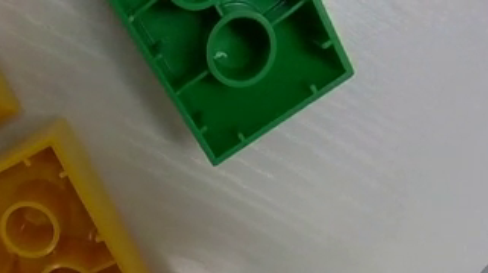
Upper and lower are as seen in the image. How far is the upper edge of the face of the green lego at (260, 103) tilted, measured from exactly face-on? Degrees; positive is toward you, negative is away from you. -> 2
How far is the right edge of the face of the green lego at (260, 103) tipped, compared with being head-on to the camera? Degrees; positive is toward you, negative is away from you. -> -4
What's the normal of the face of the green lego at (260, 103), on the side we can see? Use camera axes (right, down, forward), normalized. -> (0.04, 0.08, -1.00)
